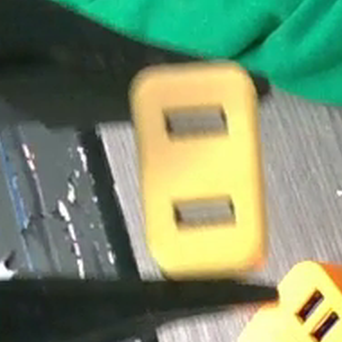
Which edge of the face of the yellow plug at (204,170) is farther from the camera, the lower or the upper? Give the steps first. Normal (right, down, forward): [-0.11, -0.22, -0.97]
Result: Upper.
